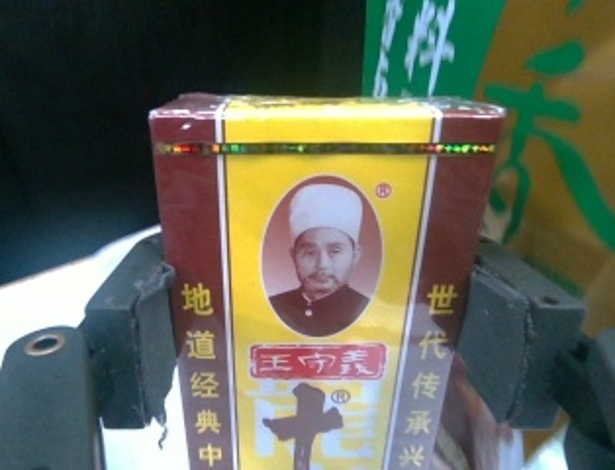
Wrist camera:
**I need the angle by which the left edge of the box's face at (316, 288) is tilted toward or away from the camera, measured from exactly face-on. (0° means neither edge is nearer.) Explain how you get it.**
Normal (right, down, forward): (0.07, 0.35, -0.93)
Result: toward the camera by 6°

